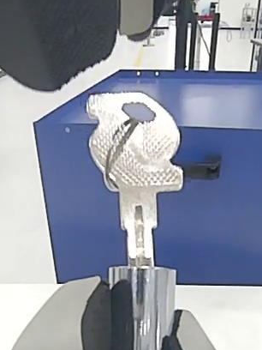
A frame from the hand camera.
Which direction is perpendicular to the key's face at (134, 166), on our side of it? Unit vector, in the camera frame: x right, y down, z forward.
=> x=-0.05, y=-0.29, z=-0.96
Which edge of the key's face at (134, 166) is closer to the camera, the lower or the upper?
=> lower
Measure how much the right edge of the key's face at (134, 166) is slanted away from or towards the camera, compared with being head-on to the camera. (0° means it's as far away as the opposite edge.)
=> towards by 3 deg
